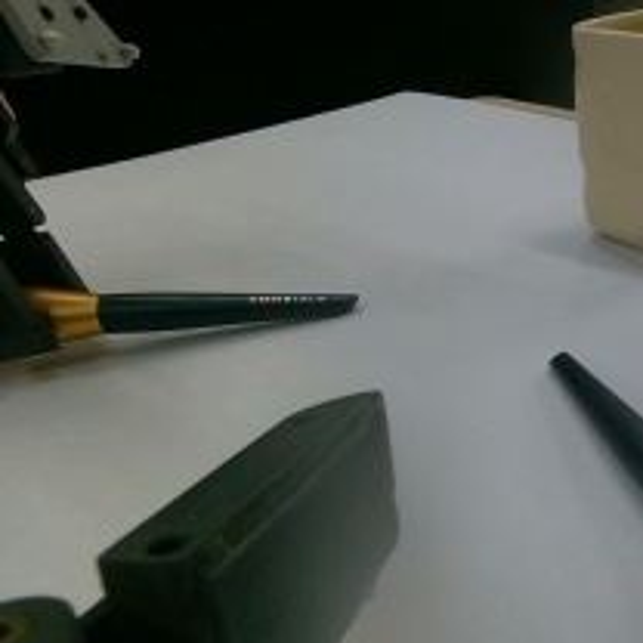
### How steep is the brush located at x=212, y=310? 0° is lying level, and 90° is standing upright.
11 deg

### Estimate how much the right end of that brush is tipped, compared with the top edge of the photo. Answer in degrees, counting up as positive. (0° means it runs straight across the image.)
2

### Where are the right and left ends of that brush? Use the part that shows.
x=357, y=304 and x=31, y=317

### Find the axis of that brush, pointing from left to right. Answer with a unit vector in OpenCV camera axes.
(1.00, -0.07, 0.00)

